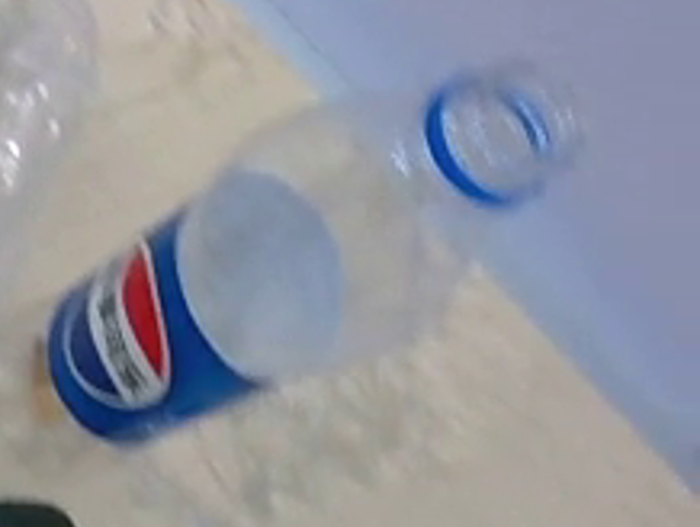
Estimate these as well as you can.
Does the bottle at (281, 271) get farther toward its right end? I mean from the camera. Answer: No.
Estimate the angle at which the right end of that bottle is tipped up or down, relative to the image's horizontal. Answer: 30 degrees up.
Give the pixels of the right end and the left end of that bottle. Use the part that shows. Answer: (571, 101) and (38, 413)
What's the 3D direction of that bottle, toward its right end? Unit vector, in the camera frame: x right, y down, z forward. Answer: x=0.69, y=-0.40, z=-0.60
